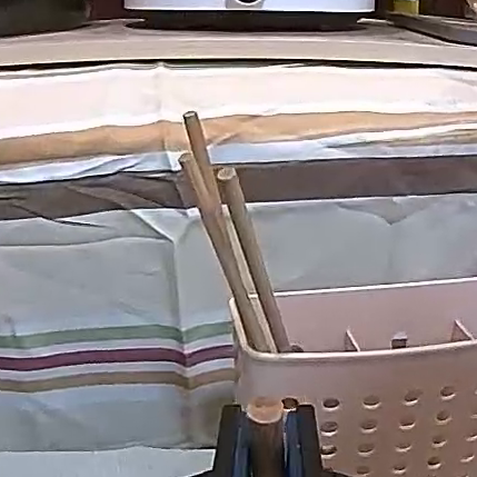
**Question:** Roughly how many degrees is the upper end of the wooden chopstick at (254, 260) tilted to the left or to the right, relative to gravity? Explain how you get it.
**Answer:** Ends: upper (223, 167); lower (285, 352)
Axis, lower to upper (right, down, forward): (-0.27, -0.78, -0.56)
Up: (0.00, -0.93, -0.37)
Result: left by 16°

